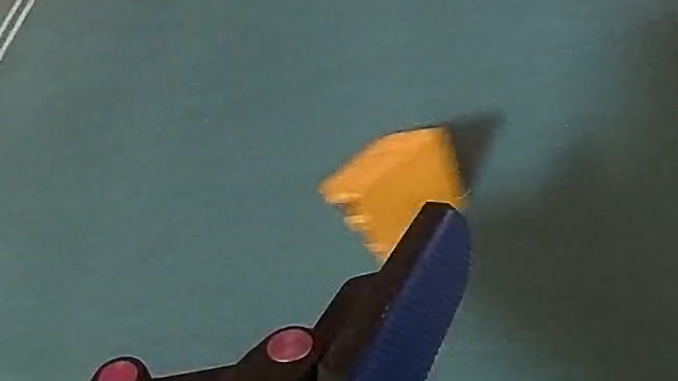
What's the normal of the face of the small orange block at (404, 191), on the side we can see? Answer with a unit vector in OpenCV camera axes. x=0.52, y=0.61, z=-0.60
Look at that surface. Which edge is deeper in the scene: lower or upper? lower
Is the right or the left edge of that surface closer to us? left
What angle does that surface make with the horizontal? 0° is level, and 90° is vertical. 88 deg
